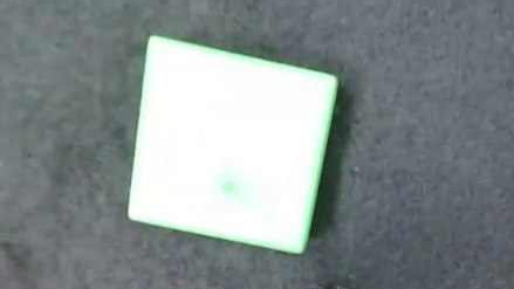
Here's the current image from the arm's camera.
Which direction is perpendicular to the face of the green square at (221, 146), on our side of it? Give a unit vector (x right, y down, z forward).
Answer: x=-0.18, y=0.03, z=-0.98
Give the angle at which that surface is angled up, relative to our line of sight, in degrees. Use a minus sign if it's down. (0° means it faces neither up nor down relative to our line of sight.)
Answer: -2
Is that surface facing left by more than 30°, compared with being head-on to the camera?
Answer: no
